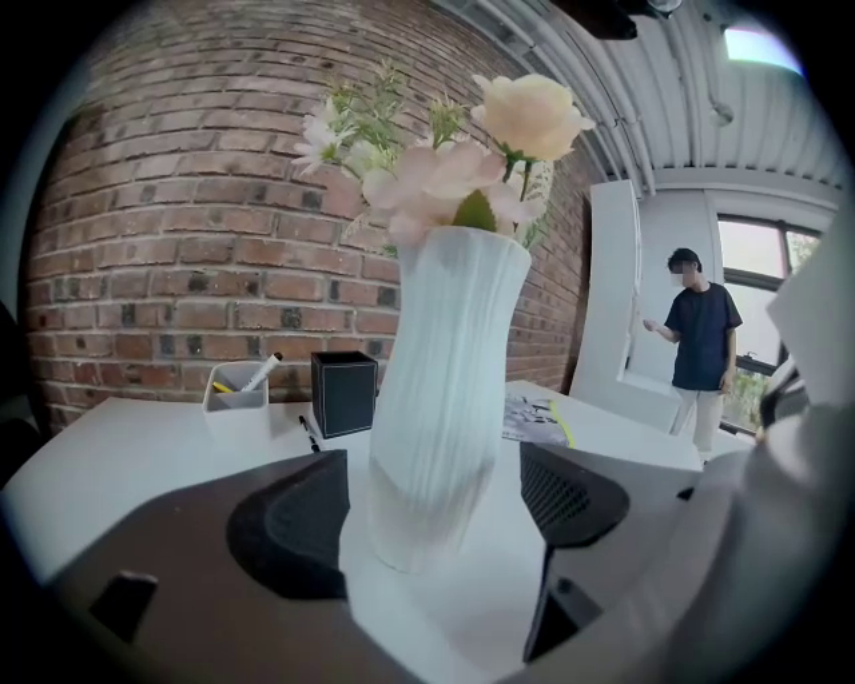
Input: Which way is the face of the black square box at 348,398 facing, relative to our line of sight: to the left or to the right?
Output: Right
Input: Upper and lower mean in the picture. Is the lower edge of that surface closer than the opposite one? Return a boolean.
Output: False
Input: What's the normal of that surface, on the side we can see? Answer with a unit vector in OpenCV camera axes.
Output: (0.61, 0.18, -0.77)
